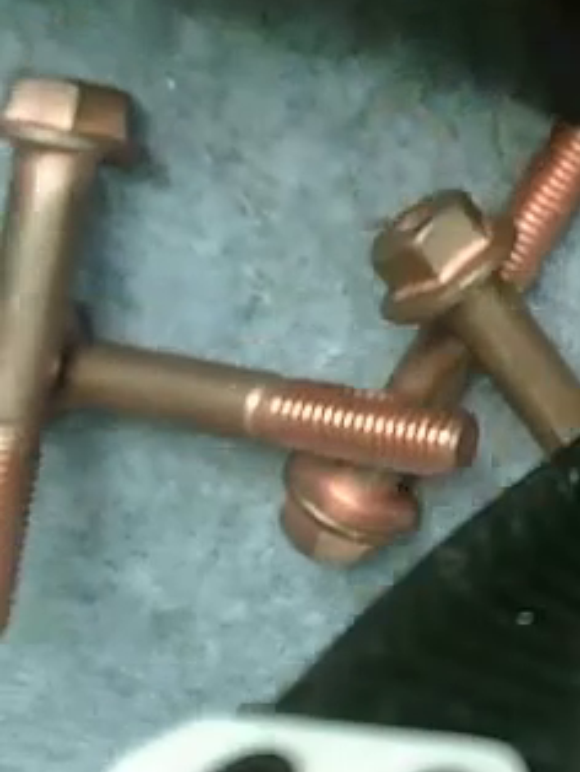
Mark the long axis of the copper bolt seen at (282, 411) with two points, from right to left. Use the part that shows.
(475, 451) and (65, 365)

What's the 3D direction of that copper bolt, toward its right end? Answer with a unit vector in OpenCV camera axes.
x=0.86, y=0.23, z=-0.45

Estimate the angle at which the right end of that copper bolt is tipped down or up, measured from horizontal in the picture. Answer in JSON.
{"direction": "down", "degrees": 12}

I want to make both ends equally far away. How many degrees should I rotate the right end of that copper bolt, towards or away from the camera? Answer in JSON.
{"turn": "away", "degrees": 27}

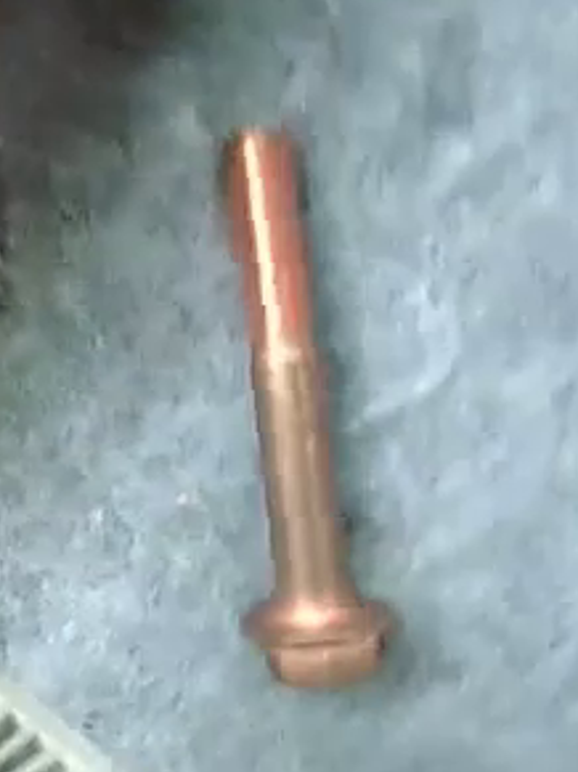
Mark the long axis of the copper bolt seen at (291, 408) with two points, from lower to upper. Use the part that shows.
(327, 686) and (257, 128)

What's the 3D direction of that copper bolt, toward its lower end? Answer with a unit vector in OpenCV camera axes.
x=0.13, y=0.99, z=0.10

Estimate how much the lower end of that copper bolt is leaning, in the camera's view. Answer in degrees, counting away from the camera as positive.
7

